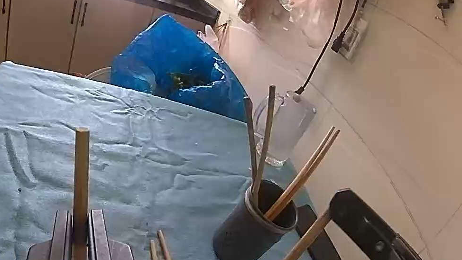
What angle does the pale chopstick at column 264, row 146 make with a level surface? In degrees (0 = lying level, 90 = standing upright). 67 degrees
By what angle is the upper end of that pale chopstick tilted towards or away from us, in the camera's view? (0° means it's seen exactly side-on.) Towards by 26 degrees
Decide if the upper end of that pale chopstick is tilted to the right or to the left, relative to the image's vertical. Right
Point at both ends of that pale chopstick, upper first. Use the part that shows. column 273, row 85 and column 251, row 205
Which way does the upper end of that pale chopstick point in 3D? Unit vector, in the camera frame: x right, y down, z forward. (0.12, -0.91, -0.39)
